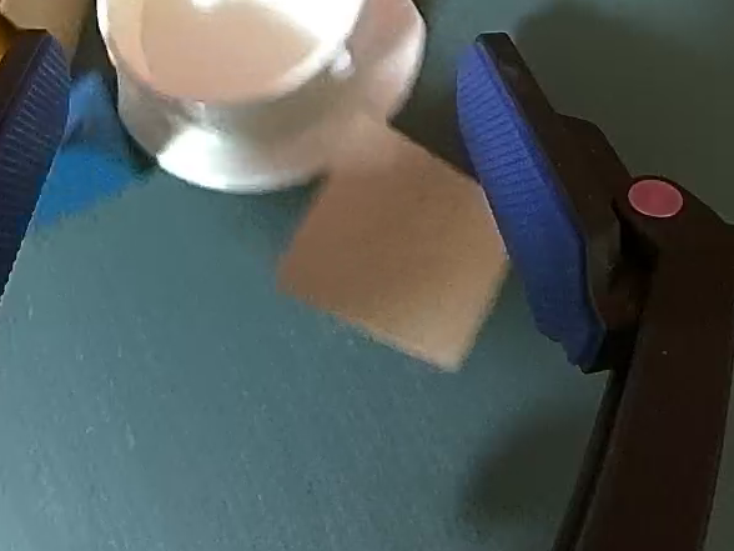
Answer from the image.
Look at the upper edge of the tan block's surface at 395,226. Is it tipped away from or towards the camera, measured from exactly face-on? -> away
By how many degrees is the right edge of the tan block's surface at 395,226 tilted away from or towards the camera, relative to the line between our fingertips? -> 13 degrees towards
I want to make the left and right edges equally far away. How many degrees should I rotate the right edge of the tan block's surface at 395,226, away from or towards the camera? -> turn it 4 degrees away from the camera
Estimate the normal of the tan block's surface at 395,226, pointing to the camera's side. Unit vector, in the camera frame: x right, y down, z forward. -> (-0.10, -0.21, -0.97)
